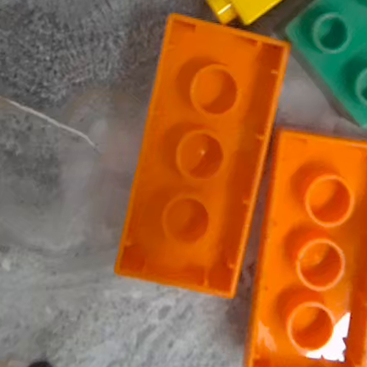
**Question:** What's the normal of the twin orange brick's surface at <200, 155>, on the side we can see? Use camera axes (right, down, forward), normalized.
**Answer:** (0.02, 0.21, -0.98)

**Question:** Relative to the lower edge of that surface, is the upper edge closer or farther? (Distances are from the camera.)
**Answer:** Closer.

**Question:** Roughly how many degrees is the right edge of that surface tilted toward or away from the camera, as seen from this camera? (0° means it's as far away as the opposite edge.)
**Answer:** Away from the camera by 3°.

